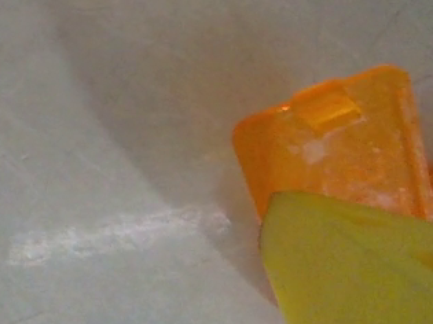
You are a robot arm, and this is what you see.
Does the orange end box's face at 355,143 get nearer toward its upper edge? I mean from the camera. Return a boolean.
True
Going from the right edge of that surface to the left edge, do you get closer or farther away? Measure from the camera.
Closer.
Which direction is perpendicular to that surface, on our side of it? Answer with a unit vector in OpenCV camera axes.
x=0.33, y=0.39, z=-0.86
